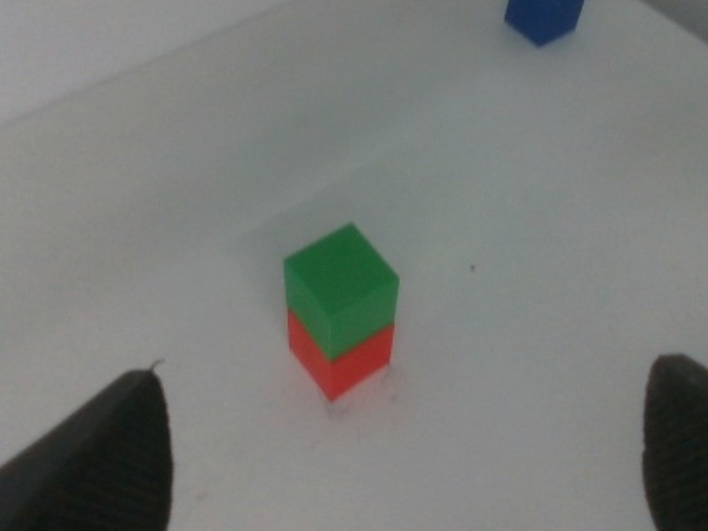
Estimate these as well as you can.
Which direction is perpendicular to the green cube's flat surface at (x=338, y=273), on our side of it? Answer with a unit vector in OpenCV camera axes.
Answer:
(-0.06, -0.51, -0.86)
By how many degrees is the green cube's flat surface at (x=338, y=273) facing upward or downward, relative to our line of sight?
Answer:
30 degrees upward
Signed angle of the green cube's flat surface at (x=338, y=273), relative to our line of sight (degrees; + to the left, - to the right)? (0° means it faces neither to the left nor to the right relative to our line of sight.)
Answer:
5
